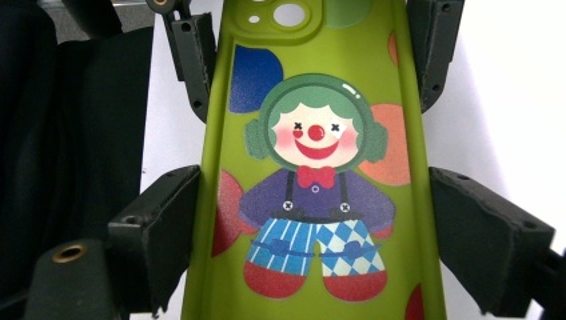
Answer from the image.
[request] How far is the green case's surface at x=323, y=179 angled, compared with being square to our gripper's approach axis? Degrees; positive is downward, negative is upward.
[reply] -36
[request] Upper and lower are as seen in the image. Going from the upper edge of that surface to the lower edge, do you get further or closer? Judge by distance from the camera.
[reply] closer
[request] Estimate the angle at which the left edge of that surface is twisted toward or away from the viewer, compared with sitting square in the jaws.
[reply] 1° away
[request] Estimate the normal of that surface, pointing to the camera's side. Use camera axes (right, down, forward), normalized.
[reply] x=-0.01, y=-0.33, z=-0.94
